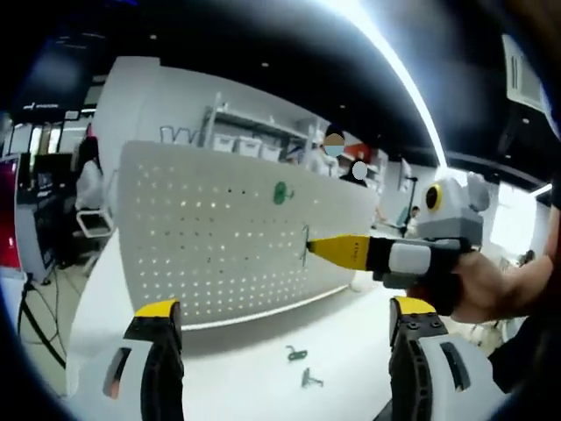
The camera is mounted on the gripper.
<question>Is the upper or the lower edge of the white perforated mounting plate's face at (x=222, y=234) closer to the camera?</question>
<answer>the upper edge</answer>
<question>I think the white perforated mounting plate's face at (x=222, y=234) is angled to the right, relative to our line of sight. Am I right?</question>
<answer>yes</answer>
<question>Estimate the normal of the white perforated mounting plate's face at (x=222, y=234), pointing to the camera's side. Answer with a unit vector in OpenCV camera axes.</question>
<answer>(0.55, 0.24, -0.80)</answer>
